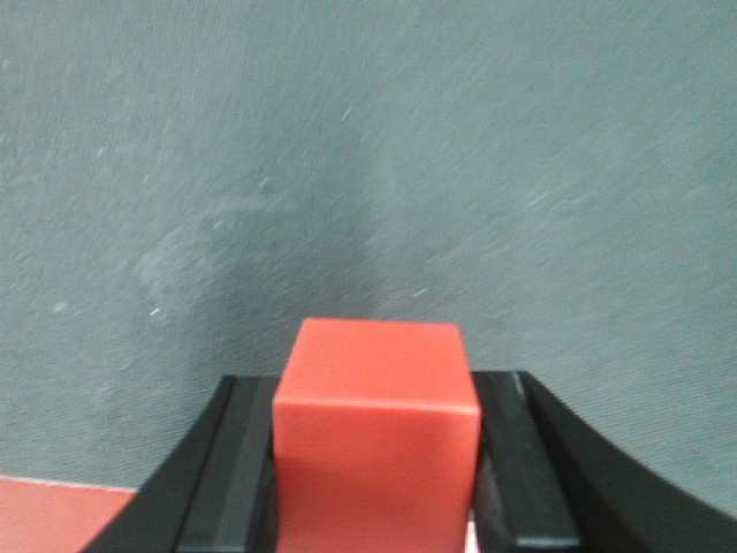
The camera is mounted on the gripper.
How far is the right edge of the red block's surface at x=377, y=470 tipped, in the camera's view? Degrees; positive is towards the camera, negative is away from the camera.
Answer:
0
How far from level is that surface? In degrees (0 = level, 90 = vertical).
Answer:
38°
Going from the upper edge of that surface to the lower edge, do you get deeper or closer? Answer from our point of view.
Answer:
deeper
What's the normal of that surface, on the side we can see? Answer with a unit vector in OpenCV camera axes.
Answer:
(-0.01, 0.43, -0.90)
